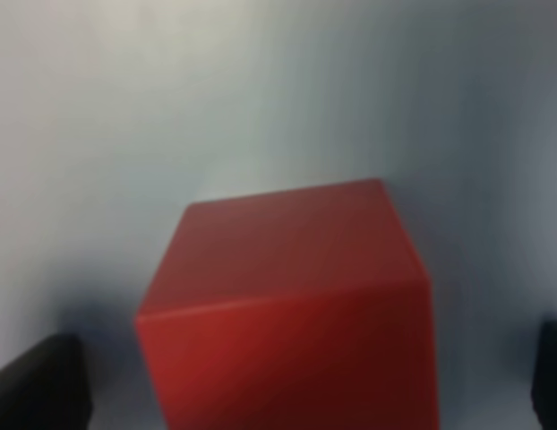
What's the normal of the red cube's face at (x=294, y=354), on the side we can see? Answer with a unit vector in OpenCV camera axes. (0.04, 0.37, -0.93)
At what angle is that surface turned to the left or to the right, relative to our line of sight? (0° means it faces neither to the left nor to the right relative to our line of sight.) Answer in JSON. {"direction": "right", "degrees": 4}
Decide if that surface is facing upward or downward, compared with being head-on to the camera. down
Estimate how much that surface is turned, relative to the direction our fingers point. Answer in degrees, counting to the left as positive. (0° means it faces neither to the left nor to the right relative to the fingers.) -1
